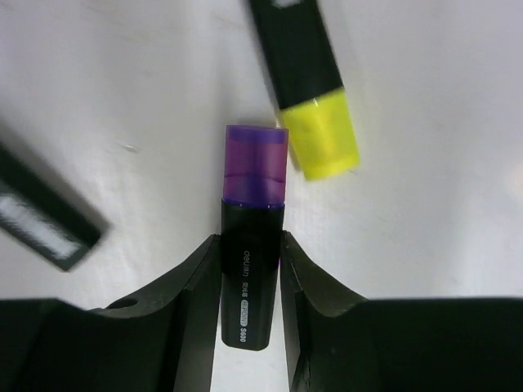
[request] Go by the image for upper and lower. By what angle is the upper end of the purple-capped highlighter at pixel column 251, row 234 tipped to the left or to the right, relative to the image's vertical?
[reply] to the right by 3 degrees
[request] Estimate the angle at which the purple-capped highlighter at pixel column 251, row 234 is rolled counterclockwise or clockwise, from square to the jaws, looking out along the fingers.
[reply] clockwise by 5 degrees
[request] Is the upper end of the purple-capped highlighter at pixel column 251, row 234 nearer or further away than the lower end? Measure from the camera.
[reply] nearer
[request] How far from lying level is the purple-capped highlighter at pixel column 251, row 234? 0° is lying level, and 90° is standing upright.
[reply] 3 degrees
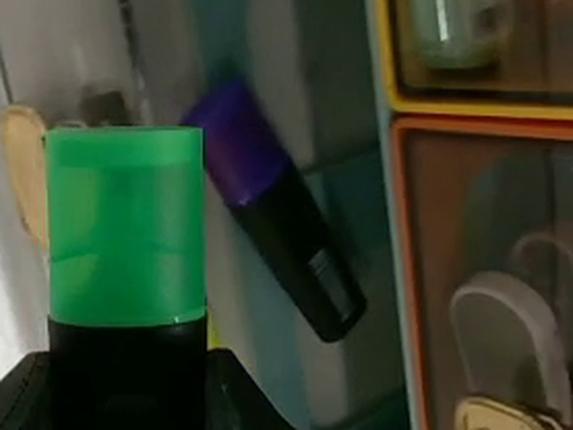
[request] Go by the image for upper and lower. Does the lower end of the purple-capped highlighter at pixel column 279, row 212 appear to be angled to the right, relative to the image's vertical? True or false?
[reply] true
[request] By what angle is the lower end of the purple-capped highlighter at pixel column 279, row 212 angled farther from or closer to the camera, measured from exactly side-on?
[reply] farther from the camera by 31 degrees
